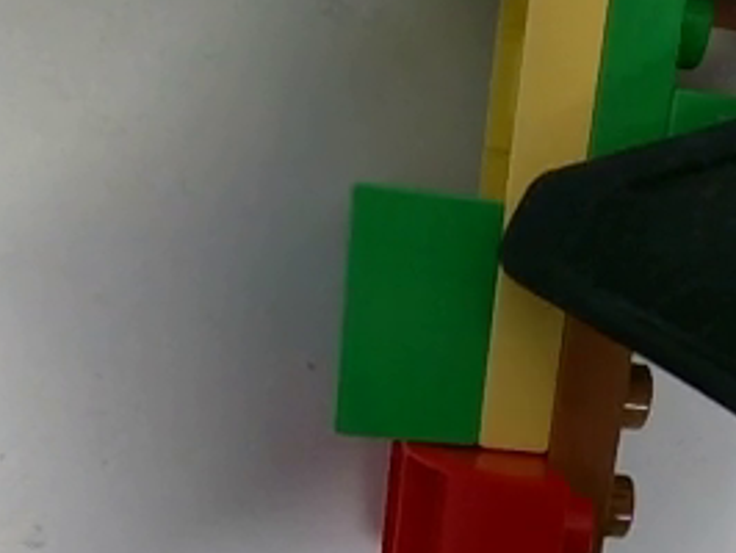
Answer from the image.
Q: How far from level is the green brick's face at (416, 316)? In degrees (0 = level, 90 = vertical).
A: 17 degrees
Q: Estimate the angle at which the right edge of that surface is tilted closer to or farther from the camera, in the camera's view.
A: farther by 5 degrees
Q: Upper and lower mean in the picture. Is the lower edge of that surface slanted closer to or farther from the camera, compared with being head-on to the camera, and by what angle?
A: farther by 5 degrees
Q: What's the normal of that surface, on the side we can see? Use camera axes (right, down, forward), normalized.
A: x=0.04, y=0.05, z=-1.00
